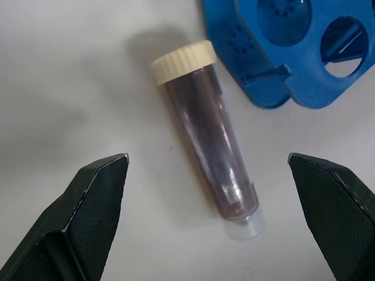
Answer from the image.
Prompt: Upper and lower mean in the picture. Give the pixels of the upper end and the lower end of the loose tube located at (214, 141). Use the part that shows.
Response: (177, 49) and (252, 237)

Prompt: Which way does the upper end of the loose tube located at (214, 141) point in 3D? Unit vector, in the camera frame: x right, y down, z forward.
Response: x=-0.38, y=-0.88, z=-0.30

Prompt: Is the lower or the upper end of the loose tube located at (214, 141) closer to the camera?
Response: upper

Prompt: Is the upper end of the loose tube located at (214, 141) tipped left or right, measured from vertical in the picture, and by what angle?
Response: 22° left

